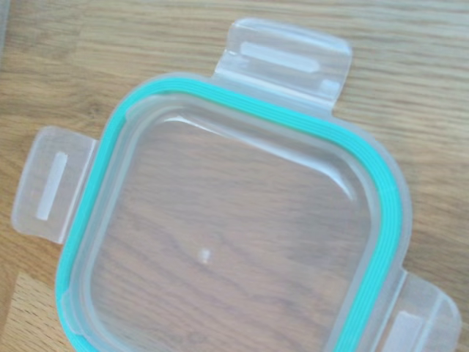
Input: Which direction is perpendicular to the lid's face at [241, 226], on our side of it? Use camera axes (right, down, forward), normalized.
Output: [-0.39, -0.04, -0.92]
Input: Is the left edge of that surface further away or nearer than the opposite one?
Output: further away
